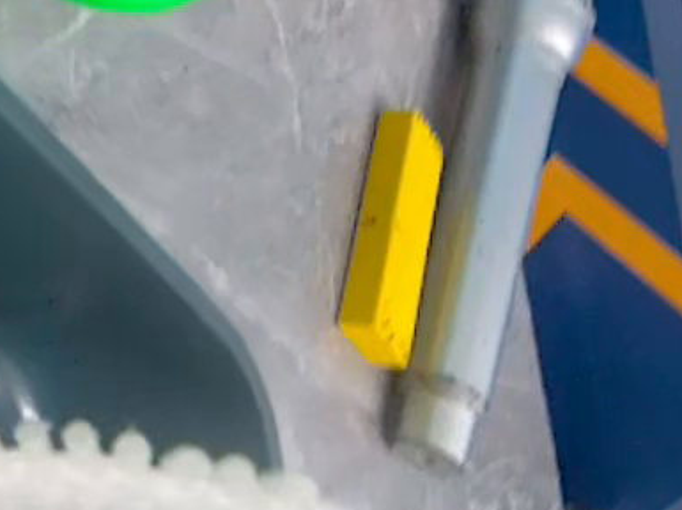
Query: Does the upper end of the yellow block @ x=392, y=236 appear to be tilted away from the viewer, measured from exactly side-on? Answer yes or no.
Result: yes
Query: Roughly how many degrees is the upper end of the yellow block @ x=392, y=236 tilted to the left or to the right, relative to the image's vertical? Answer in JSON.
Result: {"direction": "right", "degrees": 10}
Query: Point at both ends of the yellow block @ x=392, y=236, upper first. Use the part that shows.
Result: x=413, y=111 and x=370, y=363
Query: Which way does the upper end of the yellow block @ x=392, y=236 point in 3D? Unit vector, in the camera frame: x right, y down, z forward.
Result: (0.20, -0.89, 0.40)
